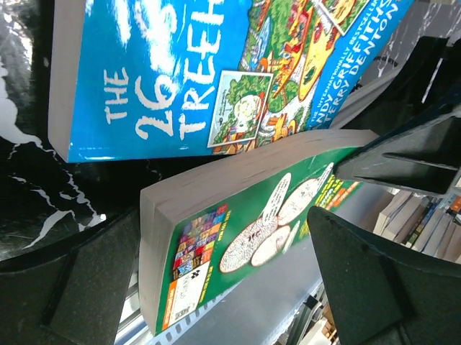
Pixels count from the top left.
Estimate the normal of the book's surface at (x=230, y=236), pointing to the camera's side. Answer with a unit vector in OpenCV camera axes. [0.62, 0.54, -0.57]
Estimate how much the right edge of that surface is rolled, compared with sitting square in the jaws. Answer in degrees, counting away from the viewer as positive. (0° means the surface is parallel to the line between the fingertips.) 39
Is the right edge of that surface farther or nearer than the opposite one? farther
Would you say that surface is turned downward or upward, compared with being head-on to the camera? down
